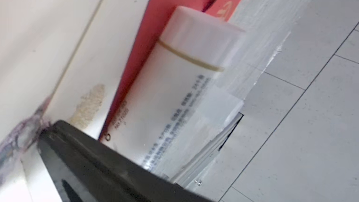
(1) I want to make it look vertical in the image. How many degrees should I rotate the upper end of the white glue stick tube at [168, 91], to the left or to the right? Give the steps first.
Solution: Ends: upper [213, 16]; lower [126, 160]
Result: turn it to the left by 31 degrees
